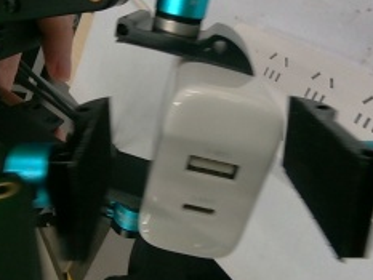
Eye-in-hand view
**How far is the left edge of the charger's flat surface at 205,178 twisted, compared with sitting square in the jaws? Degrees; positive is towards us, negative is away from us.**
-7

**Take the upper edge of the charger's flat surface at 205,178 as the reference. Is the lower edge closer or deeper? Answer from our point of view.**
Deeper.

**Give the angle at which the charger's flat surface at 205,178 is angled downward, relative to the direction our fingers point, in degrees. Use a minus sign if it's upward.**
3

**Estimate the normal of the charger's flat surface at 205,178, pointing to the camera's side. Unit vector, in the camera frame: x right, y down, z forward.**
[-0.05, 0.45, -0.89]

